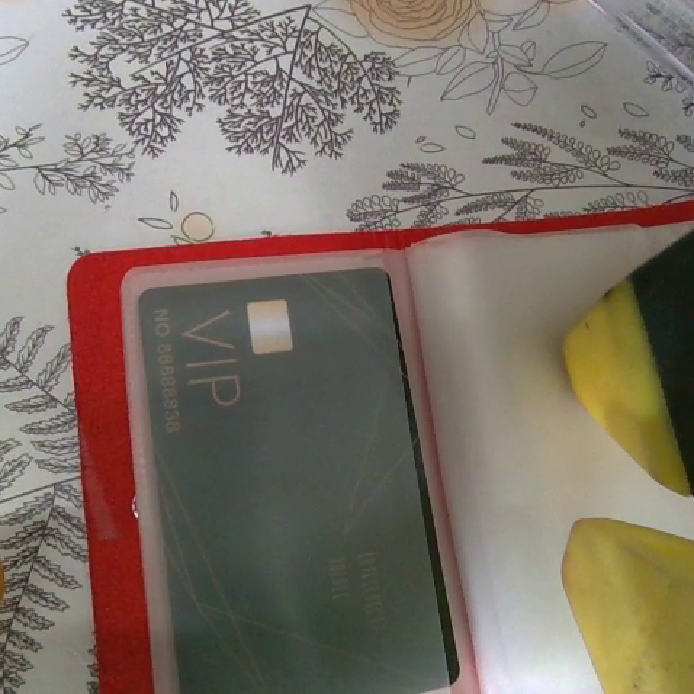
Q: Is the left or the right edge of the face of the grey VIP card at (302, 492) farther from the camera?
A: the right edge
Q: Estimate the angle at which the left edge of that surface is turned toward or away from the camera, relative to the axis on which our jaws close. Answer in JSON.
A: {"direction": "toward", "degrees": 6}
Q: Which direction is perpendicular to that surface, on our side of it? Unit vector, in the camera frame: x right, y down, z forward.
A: (0.23, -0.18, -0.96)
